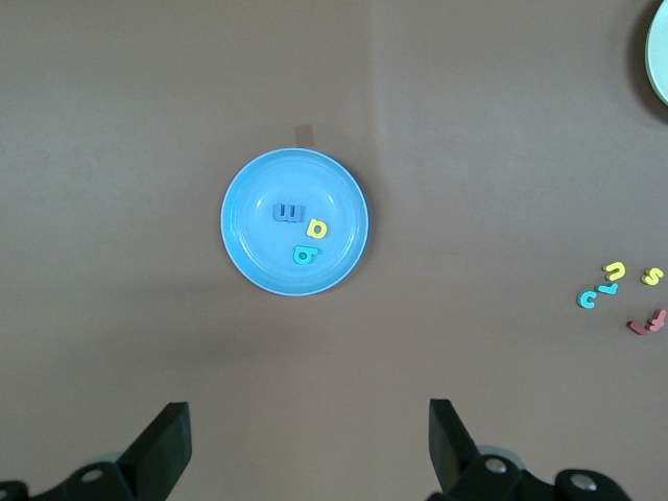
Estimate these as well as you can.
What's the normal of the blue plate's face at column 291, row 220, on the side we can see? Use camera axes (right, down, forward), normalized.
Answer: [0.00, 0.11, -0.99]
